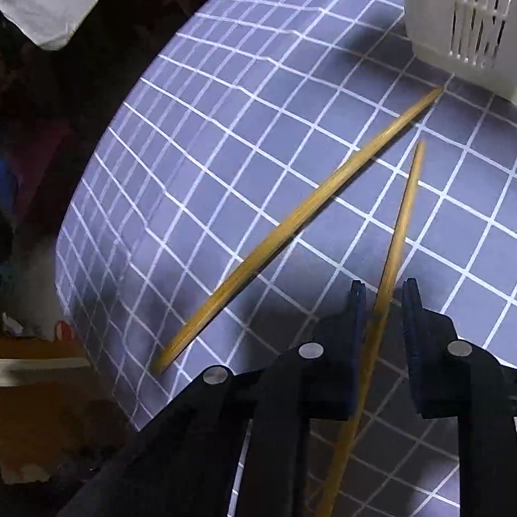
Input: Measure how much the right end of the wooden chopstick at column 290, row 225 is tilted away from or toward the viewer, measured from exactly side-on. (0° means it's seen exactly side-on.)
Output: toward the viewer by 15 degrees
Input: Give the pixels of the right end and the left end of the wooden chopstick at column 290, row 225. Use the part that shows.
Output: column 441, row 88 and column 154, row 372
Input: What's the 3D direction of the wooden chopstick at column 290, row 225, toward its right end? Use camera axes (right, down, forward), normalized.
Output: [0.67, -0.67, -0.30]
